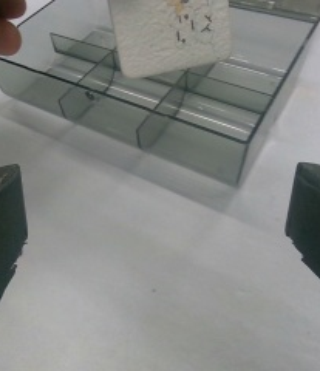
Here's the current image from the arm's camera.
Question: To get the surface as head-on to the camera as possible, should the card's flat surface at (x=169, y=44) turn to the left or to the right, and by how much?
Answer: turn it left by 7 deg

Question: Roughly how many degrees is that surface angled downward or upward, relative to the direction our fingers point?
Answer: down by 14 deg

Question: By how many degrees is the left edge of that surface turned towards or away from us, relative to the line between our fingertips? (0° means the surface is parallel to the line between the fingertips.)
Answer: towards by 1 deg

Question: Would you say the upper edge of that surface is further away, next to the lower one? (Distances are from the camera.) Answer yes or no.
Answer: no

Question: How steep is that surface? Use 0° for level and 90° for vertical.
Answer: 67 deg

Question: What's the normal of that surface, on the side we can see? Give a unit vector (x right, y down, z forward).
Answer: (0.09, 0.52, -0.85)

